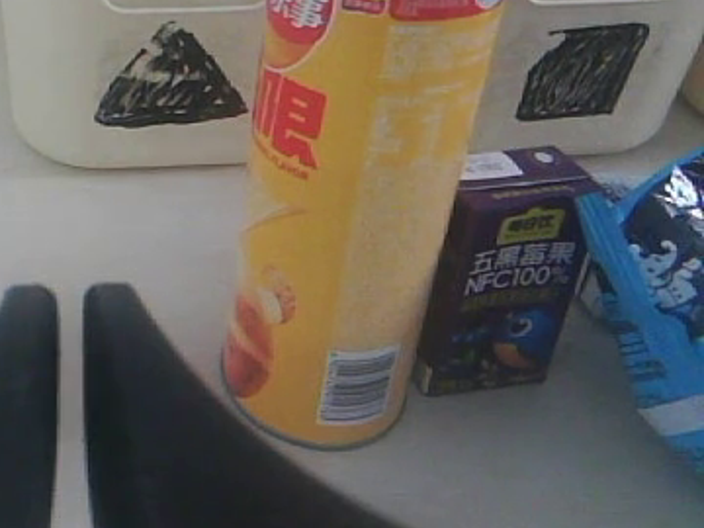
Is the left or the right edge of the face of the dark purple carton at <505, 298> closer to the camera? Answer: left
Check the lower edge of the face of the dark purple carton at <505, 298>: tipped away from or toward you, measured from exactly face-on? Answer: away
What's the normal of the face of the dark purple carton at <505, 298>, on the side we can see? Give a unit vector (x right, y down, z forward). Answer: [0.39, 0.65, -0.66]
